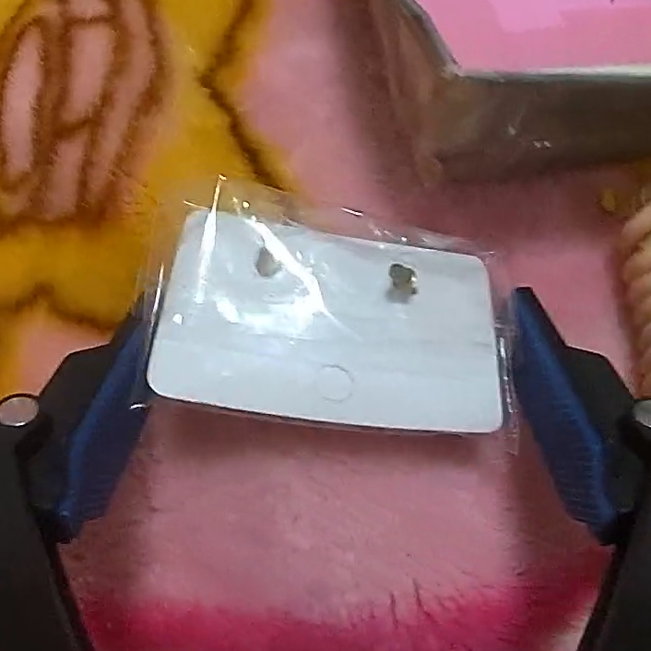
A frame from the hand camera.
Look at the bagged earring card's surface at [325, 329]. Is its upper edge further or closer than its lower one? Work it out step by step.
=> Normal (right, down, forward): [0.14, -0.36, -0.92]
Result: further
